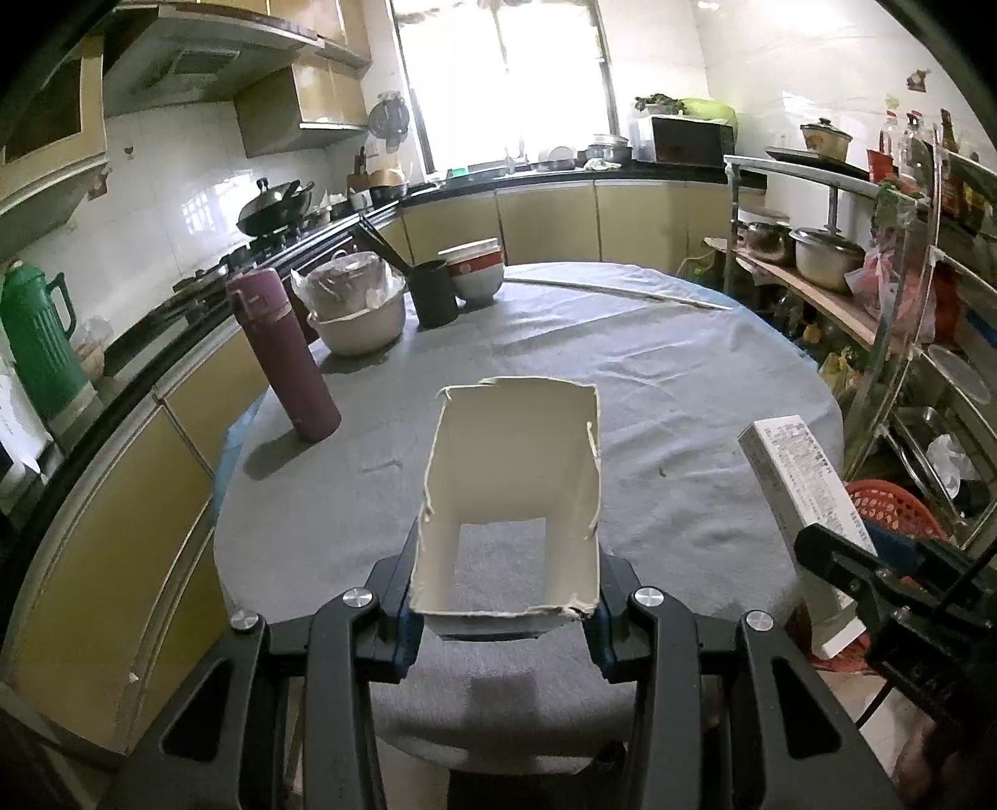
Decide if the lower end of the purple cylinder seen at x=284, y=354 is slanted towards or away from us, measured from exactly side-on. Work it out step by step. Ends: lower x=326, y=437; upper x=248, y=269
Axis, upper to lower (right, down, forward): (0.15, 0.78, 0.61)
Result: away
